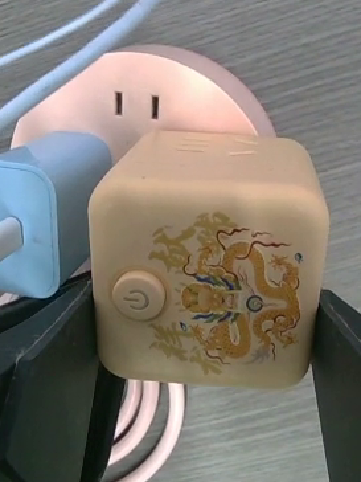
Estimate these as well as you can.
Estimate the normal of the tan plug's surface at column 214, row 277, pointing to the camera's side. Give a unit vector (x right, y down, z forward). (-0.16, 0.24, -0.96)
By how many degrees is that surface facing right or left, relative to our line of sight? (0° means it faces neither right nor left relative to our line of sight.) 6 deg left.
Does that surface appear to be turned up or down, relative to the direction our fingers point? Up.
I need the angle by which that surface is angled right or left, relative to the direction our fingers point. 6 deg left.
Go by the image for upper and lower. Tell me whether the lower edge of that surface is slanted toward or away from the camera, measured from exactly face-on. Away.
